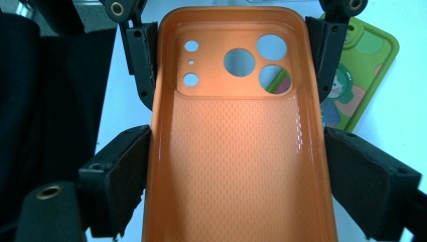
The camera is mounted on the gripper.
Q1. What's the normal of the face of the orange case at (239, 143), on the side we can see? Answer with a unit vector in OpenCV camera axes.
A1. [-0.01, -0.28, -0.96]

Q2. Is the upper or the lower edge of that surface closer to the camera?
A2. lower

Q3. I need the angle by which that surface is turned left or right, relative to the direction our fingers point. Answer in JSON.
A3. {"direction": "left", "degrees": 1}

